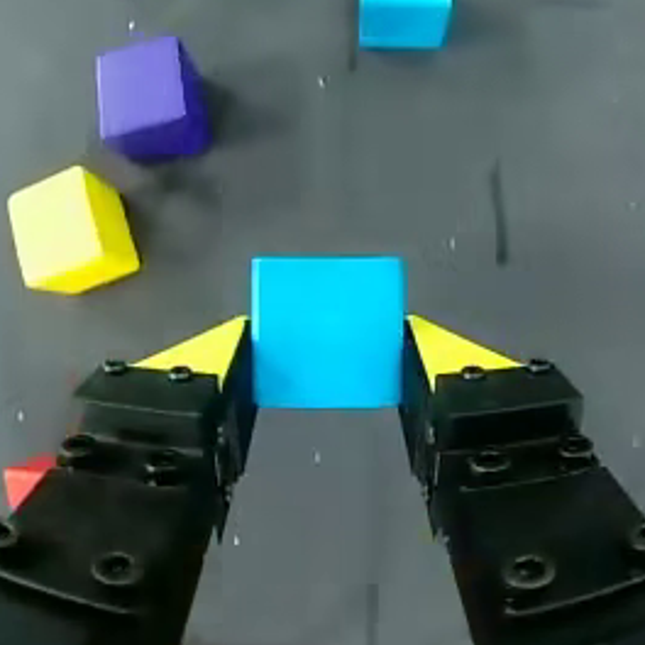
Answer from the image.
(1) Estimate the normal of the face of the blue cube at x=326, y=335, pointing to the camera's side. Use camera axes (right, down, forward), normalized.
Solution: [0.02, -0.06, -1.00]
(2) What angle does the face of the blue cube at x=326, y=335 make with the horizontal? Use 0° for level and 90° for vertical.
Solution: 6°
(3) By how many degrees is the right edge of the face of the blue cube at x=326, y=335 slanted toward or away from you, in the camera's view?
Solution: 1° away from me
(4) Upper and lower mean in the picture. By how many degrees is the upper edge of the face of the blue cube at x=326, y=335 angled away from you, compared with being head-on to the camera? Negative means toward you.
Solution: 2
